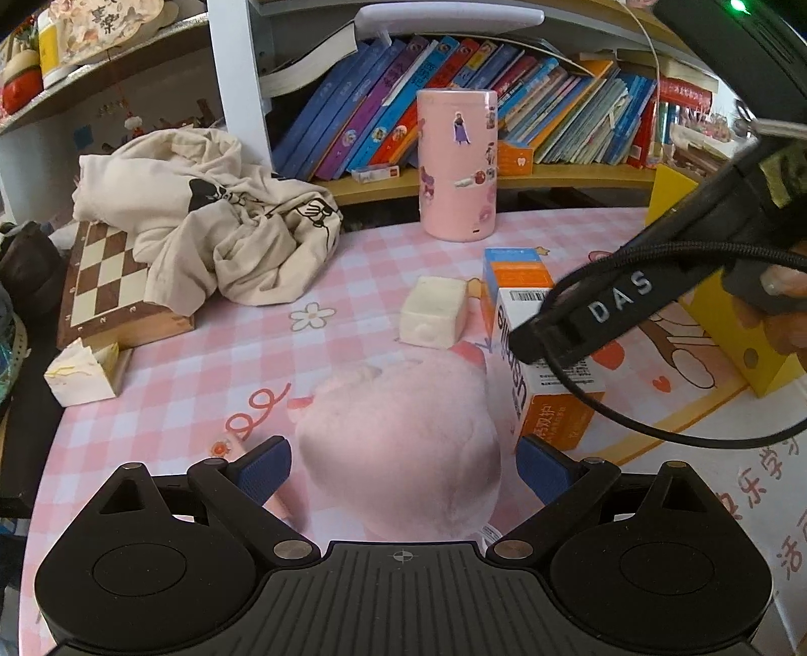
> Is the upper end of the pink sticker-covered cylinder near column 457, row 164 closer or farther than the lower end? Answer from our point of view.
Closer
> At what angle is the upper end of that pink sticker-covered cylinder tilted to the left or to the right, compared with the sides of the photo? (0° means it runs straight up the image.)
0°
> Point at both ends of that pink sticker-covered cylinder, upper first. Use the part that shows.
column 457, row 88 and column 456, row 242
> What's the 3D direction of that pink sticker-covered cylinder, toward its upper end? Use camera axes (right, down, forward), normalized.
x=-0.05, y=-0.78, z=-0.62
